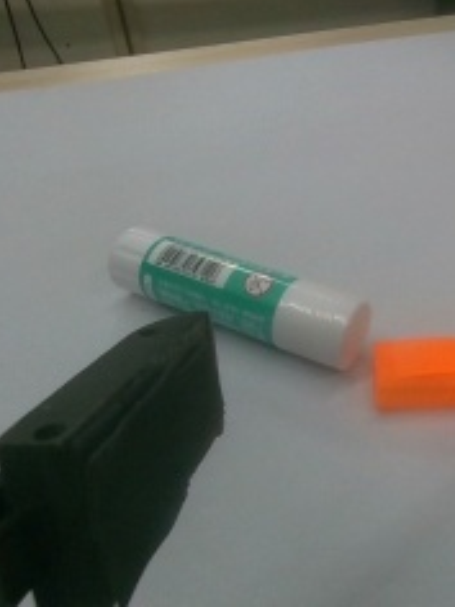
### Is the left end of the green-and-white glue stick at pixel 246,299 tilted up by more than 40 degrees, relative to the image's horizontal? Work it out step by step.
Ends: left 110,251; right 367,343
Result: Nope.

